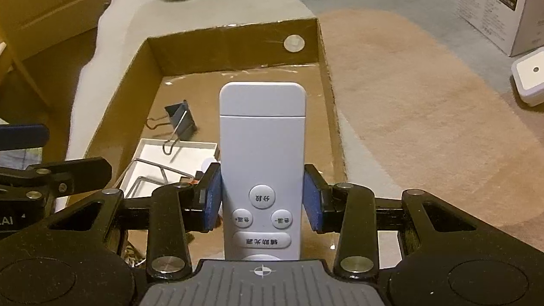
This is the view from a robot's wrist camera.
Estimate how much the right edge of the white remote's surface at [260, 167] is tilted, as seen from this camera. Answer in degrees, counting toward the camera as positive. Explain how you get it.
Normal (right, down, forward): x=-0.01, y=0.15, z=-0.99
Result: 2
